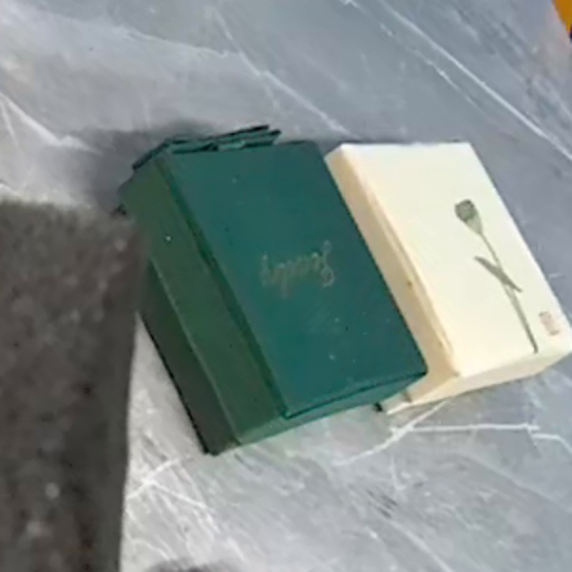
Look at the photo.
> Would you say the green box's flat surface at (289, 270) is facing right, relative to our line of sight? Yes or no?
Yes.
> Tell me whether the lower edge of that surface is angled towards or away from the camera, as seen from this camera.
Towards.
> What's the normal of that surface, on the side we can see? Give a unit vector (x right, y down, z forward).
x=0.70, y=-0.48, z=-0.53
